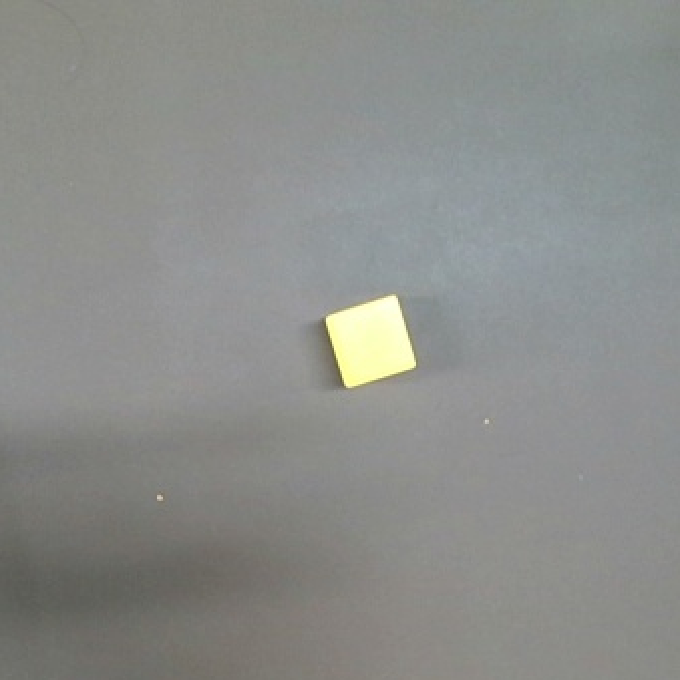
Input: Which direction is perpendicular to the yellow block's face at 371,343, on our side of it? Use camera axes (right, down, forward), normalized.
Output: (0.03, 0.01, -1.00)
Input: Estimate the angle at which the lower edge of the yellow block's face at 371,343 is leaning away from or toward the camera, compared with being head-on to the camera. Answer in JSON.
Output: {"direction": "away", "degrees": 1}
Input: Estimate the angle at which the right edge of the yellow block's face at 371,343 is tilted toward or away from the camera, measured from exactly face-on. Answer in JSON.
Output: {"direction": "away", "degrees": 4}
